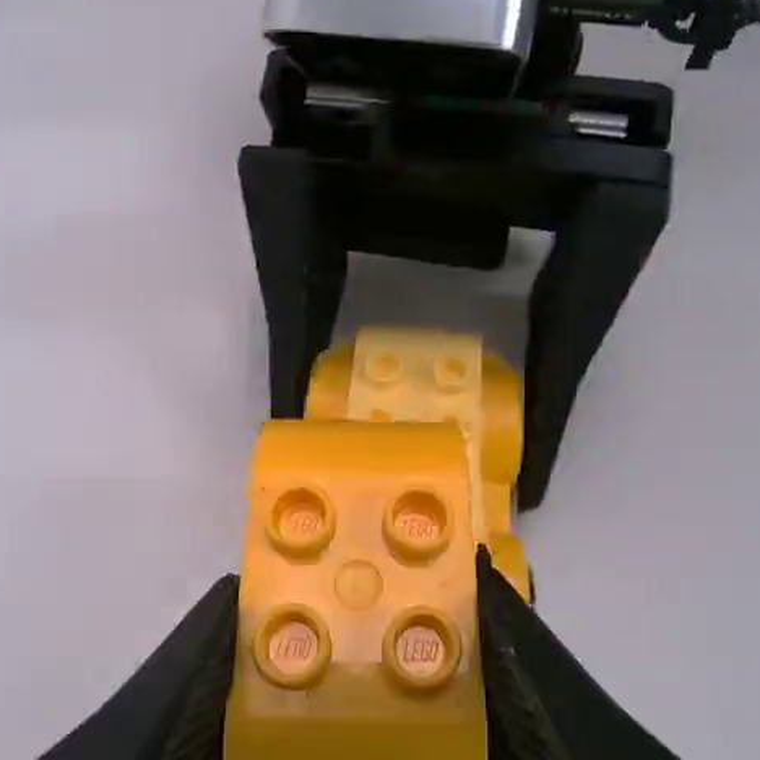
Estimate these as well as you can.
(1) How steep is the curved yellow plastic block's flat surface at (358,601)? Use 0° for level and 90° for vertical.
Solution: 5 degrees
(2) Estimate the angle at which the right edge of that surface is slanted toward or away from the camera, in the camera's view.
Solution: toward by 4 degrees
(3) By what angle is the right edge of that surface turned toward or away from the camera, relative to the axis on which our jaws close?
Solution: toward by 3 degrees
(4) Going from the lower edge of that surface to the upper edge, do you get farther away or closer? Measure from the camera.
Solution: farther away
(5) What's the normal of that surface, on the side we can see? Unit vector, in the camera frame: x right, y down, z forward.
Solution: (-0.03, -0.46, -0.89)
